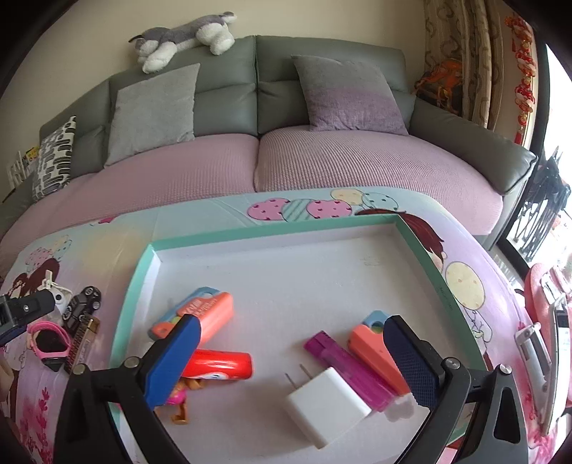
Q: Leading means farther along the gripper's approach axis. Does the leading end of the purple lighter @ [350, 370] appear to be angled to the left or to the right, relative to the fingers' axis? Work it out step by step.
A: Ends: left [312, 335]; right [390, 403]
Axis, right to left (right, down, forward): [-0.66, -0.48, 0.58]
Fingers: [0.01, -0.17, 0.99]
Result: Left
